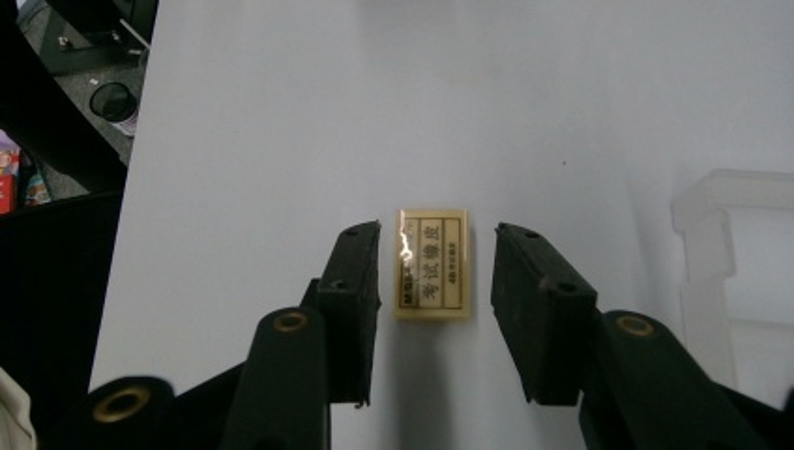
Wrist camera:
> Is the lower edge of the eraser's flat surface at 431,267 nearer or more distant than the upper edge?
Nearer.
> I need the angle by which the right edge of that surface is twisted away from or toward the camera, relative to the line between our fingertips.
5° toward the camera.
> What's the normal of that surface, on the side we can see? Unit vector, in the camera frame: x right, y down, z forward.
x=-0.09, y=-0.32, z=-0.94
